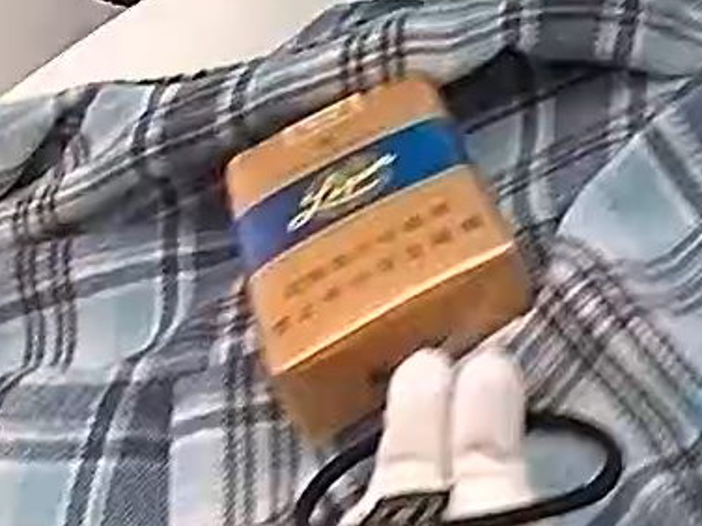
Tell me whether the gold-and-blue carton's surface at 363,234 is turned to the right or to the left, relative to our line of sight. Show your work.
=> Normal (right, down, forward): (-0.36, -0.73, -0.58)
Result: left
